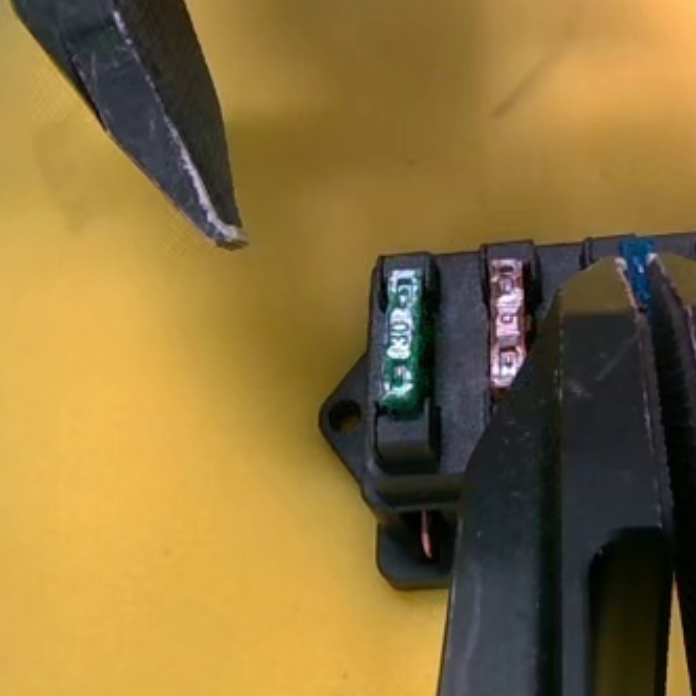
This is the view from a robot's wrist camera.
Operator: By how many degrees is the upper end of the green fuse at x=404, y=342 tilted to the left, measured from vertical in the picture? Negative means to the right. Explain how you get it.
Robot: Ends: upper x=408, y=269; lower x=401, y=416
Result: -3
